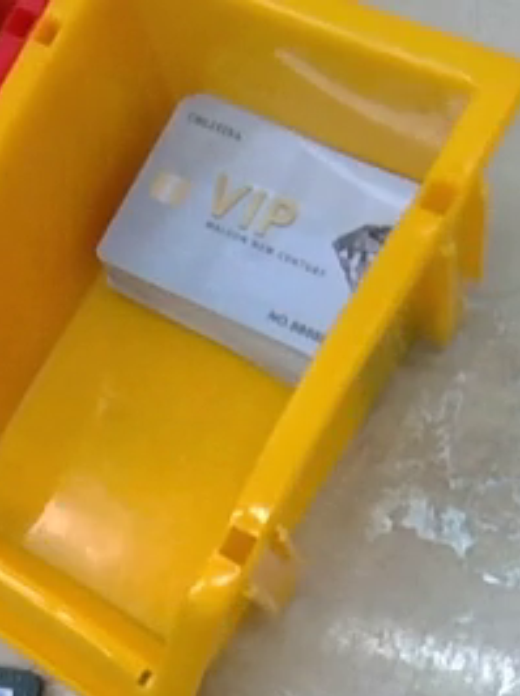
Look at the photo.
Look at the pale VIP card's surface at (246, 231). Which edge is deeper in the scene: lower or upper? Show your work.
Normal (right, down, forward): x=-0.16, y=-0.35, z=-0.92
Result: upper
